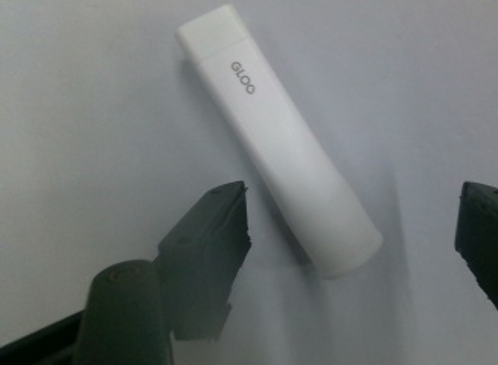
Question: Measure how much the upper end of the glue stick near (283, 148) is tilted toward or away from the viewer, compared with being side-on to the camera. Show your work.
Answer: Ends: upper (202, 13); lower (355, 268)
Axis, lower to upper (right, down, forward): x=-0.51, y=-0.86, z=0.03
Result: away by 4 deg

